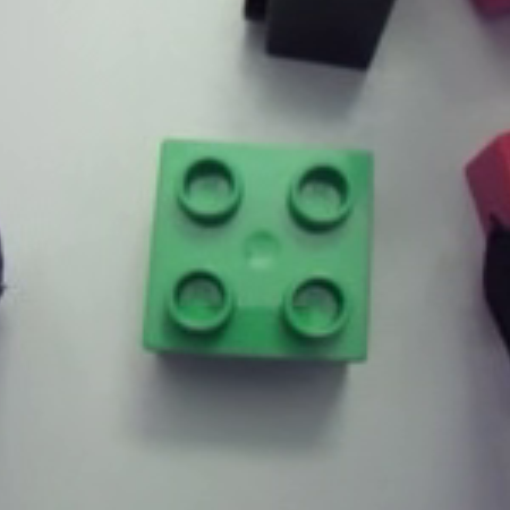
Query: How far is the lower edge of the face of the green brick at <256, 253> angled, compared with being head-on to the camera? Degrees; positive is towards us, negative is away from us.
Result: 8
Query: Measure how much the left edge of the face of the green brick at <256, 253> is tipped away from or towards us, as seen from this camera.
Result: 4 deg towards us
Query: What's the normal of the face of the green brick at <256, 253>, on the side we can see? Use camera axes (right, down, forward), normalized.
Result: x=0.06, y=-0.13, z=-0.99
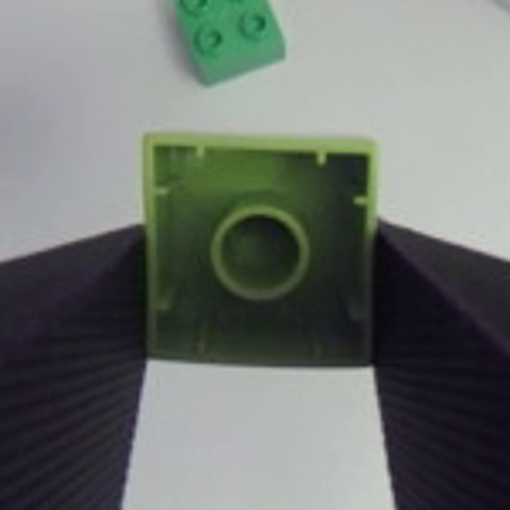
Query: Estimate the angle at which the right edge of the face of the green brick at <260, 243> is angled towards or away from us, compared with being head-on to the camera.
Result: 0 deg
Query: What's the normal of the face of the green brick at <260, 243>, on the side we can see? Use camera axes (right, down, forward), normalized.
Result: x=-0.01, y=0.17, z=-0.99
